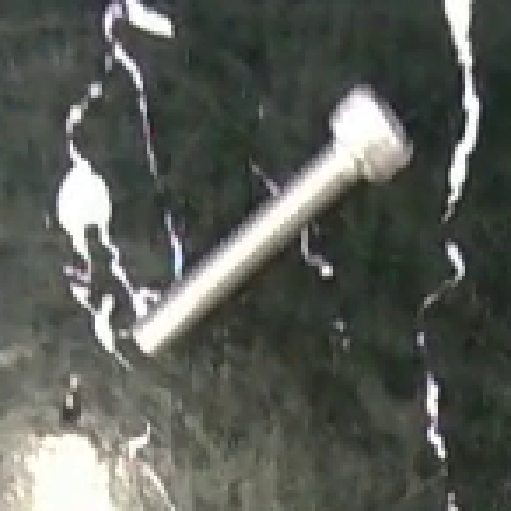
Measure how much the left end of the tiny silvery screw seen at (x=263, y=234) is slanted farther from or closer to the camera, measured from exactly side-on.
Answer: Farther by 11 degrees.
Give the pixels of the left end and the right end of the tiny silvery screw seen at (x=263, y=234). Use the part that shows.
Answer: (x=140, y=347) and (x=393, y=116)
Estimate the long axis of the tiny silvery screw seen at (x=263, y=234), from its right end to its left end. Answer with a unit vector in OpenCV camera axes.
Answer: [-0.75, 0.63, 0.19]
